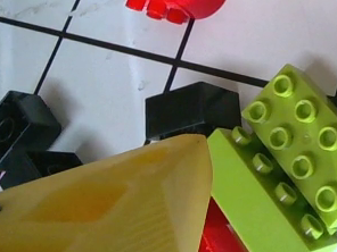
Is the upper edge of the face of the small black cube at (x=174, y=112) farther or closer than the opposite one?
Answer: farther
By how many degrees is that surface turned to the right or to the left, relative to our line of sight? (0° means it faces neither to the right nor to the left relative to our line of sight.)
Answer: left by 39°
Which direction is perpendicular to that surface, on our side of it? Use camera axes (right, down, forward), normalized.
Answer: x=-0.63, y=-0.14, z=-0.76
